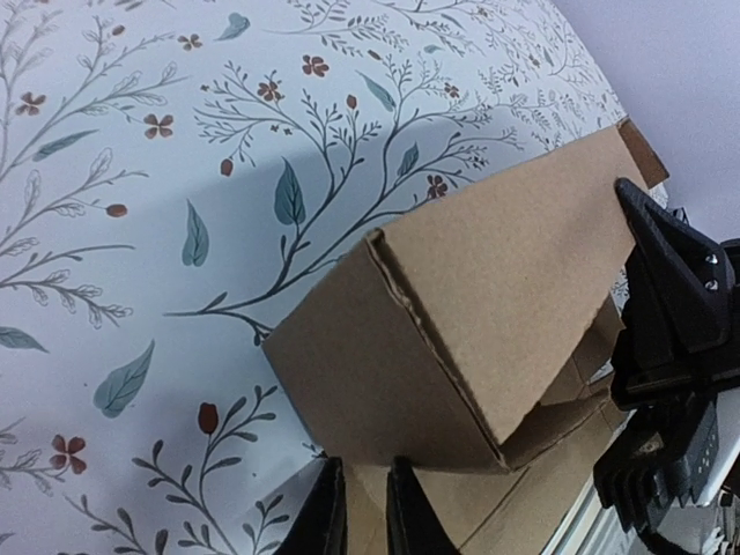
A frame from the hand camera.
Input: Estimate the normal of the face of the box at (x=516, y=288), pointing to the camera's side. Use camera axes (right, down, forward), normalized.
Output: x=0.49, y=-0.30, z=-0.82
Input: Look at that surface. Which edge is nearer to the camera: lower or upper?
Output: The lower edge
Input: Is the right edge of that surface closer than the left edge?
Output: Nope
